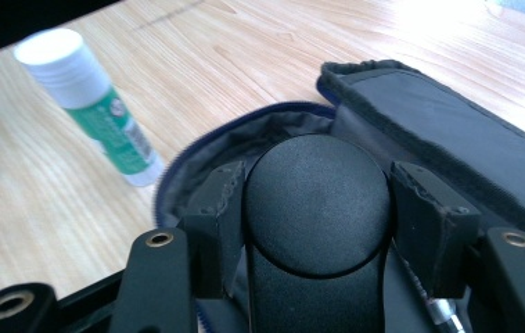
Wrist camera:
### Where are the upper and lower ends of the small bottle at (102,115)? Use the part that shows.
(36,33) and (155,180)

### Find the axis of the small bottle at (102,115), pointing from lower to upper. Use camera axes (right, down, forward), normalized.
(-0.13, -0.57, -0.81)

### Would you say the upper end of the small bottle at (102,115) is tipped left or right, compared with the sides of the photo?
Left

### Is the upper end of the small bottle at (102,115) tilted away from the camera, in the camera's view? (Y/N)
N

